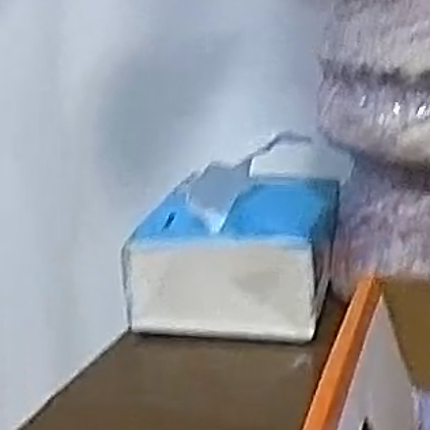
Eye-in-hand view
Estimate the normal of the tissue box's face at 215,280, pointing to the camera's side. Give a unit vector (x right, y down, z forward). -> (-0.20, 0.27, -0.94)
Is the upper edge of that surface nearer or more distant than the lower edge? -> nearer
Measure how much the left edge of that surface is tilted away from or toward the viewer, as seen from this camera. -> away by 12°
